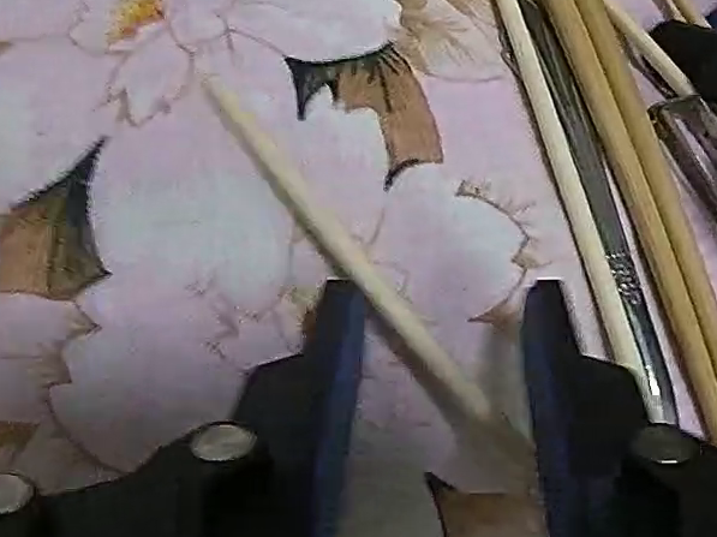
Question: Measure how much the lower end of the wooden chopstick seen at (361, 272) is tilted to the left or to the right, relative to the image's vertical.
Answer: 39 deg to the right

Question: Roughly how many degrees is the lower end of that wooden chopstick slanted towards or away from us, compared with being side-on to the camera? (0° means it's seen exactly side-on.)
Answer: 5 deg towards us

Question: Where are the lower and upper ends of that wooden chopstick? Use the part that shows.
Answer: (524, 463) and (207, 73)

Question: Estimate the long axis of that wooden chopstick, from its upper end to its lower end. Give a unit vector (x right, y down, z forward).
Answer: [0.62, 0.78, -0.09]

